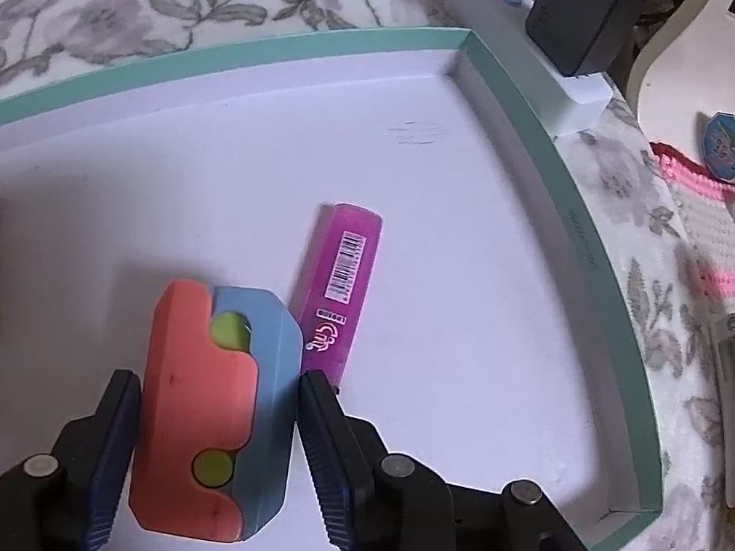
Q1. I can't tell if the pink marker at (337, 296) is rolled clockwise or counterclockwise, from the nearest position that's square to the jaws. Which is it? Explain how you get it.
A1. Ends: upper (358, 206); lower (313, 385)
Axis, lower to upper (right, down, forward): [0.19, -0.88, 0.45]
Fingers: [-0.33, -0.28, 0.90]
Result: Clockwise.

